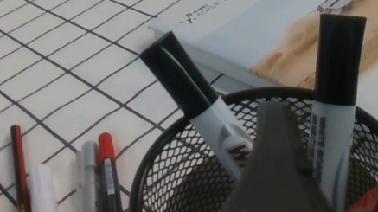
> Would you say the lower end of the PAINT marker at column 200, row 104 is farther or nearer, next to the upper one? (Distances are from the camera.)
farther
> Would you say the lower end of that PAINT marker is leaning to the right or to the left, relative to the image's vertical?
to the right
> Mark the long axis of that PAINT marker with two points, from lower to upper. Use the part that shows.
column 250, row 168 and column 152, row 43
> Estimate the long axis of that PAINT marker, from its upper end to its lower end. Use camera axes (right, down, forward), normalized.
[0.61, 0.76, 0.21]
